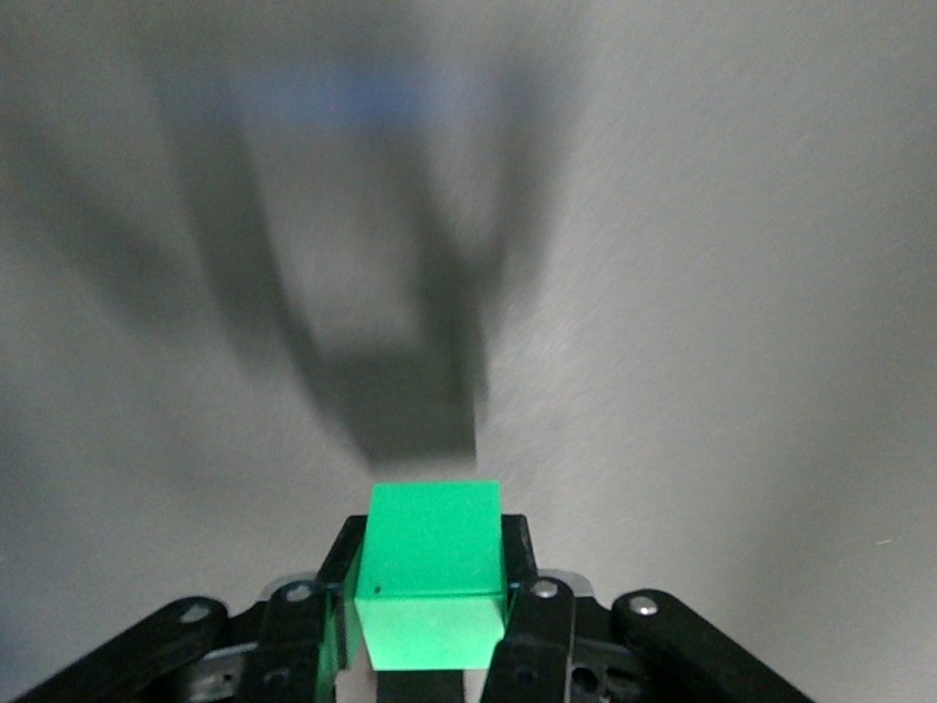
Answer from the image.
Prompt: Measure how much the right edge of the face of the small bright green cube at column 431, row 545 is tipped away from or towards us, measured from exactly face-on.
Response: Towards us by 7°.

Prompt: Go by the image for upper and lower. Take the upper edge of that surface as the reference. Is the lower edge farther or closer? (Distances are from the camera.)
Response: Closer.

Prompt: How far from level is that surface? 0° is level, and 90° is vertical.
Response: 88°.

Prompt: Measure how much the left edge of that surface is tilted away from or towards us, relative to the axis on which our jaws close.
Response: Away from us by 1°.

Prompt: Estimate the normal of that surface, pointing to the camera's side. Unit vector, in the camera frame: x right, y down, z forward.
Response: [-0.05, -0.85, -0.53]

